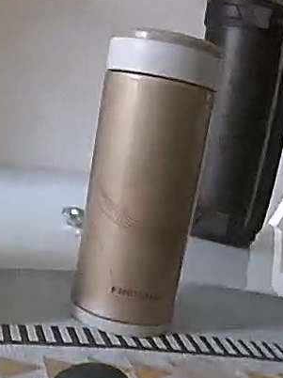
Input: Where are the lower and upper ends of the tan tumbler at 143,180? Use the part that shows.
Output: 113,332 and 168,31
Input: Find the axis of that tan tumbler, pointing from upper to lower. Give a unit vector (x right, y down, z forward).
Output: [-0.19, 0.97, 0.12]
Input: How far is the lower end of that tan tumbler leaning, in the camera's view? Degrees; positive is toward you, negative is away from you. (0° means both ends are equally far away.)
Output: -7
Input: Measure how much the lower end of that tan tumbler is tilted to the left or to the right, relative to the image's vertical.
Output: 10 degrees left
